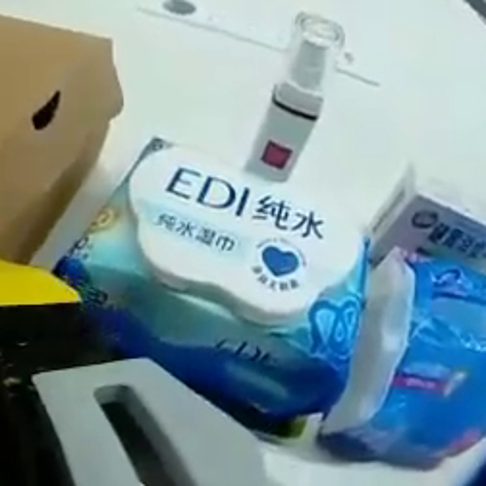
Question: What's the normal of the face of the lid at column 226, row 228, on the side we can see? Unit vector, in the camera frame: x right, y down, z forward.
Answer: [0.26, -0.60, -0.76]

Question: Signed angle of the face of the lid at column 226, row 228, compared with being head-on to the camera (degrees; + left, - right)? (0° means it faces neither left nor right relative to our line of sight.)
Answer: -17

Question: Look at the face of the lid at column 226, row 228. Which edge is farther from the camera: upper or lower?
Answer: Upper

